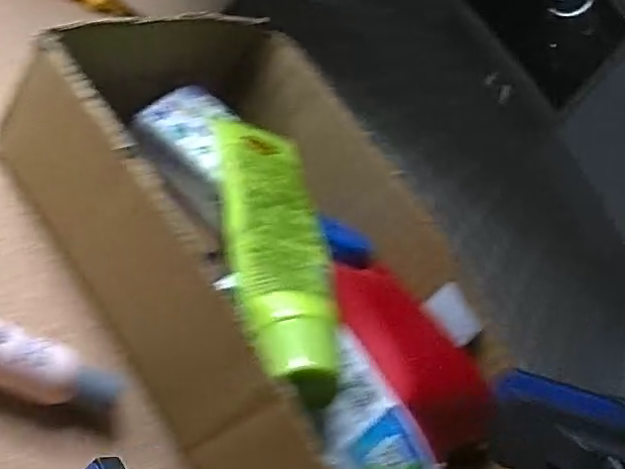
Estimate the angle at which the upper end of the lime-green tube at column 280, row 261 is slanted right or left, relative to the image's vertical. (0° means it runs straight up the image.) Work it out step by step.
Ends: upper column 244, row 113; lower column 303, row 411
Result: 11 degrees left.
